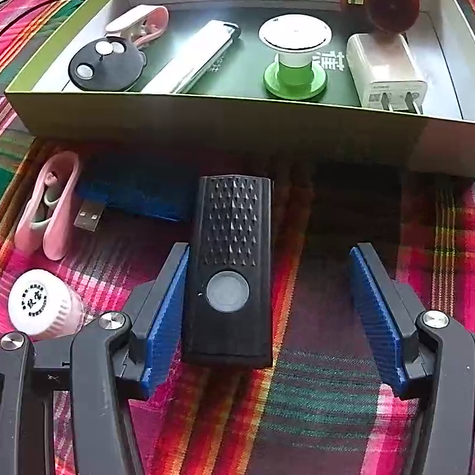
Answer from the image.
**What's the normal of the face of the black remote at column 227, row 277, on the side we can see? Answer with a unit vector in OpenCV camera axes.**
x=-0.08, y=-0.36, z=-0.93

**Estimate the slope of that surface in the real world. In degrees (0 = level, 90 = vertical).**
5°

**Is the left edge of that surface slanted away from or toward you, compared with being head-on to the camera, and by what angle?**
away by 7°

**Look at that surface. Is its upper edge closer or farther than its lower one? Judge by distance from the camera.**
farther

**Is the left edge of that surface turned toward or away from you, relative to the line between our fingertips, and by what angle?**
0°

